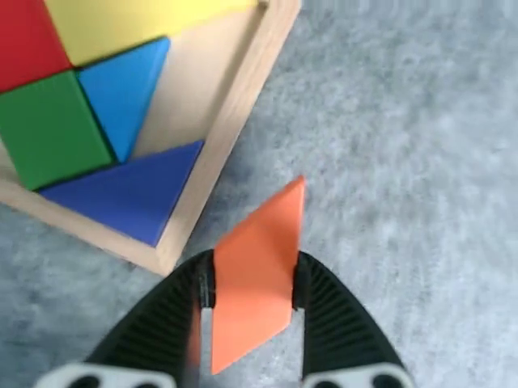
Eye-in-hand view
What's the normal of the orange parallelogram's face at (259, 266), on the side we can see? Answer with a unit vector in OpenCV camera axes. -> [0.03, 0.39, -0.92]
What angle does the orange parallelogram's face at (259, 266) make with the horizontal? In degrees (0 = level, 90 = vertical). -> 10°
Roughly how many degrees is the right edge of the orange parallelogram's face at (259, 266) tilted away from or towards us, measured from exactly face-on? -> 2° away
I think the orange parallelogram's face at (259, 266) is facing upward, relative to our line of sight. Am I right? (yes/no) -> no
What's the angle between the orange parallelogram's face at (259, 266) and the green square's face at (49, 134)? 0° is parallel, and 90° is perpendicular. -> 10°
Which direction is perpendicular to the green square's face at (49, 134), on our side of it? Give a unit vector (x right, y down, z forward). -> [-0.03, 0.24, -0.97]
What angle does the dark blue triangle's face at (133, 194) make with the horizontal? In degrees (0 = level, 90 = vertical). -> 1°
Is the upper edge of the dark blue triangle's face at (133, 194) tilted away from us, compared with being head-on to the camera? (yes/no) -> no
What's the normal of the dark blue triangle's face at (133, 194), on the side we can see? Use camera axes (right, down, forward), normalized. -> [-0.01, 0.25, -0.97]
